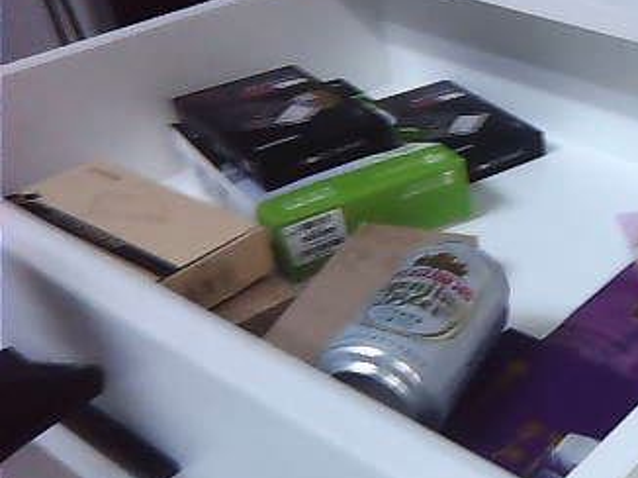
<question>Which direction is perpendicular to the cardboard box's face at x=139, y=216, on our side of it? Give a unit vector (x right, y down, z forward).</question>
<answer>(-0.18, -0.85, -0.49)</answer>
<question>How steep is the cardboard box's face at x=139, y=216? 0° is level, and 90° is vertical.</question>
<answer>0 degrees</answer>
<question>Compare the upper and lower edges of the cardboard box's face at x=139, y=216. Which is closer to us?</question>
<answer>Lower</answer>
